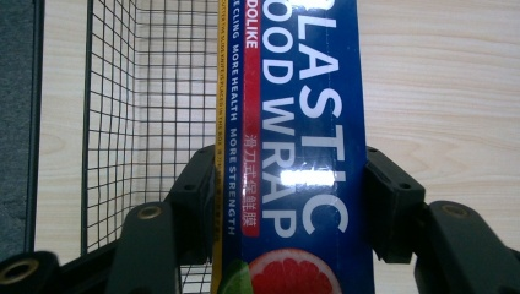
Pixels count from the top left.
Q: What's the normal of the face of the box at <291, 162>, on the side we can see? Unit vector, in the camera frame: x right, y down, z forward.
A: (0.15, -0.21, -0.97)
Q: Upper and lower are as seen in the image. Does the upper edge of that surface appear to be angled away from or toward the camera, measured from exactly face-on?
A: Away
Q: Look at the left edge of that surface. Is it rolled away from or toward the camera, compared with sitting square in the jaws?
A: Toward
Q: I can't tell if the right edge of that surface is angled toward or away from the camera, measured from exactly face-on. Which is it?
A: Away
